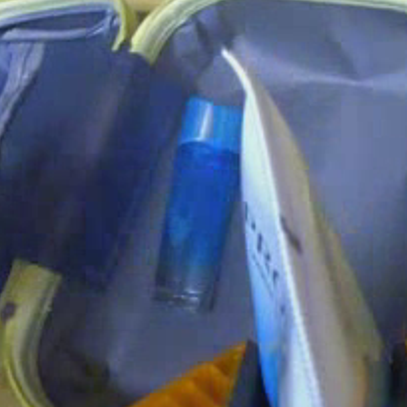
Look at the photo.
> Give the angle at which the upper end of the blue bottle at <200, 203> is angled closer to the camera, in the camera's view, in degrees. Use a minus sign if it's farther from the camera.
-16
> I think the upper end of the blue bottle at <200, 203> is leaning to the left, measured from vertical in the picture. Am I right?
No.
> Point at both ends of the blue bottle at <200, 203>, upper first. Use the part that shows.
<217, 99> and <186, 307>
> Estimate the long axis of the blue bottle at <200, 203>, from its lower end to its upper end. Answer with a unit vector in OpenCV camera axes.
[0.13, -0.95, 0.27]
